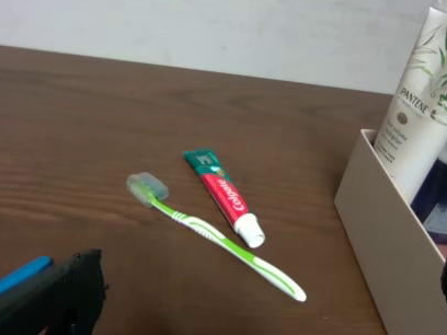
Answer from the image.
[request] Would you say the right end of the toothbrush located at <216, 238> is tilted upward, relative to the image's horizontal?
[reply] no
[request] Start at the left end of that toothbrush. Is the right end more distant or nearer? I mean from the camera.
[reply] nearer
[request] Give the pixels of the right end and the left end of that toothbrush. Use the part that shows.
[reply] <307, 296> and <126, 180>
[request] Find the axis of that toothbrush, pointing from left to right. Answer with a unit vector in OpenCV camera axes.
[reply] x=0.79, y=0.44, z=-0.43
